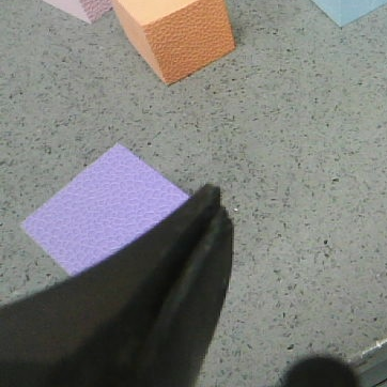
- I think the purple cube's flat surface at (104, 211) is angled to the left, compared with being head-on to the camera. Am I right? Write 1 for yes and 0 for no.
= 1
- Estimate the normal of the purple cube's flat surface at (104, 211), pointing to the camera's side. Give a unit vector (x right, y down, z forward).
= x=-0.24, y=-0.48, z=-0.84
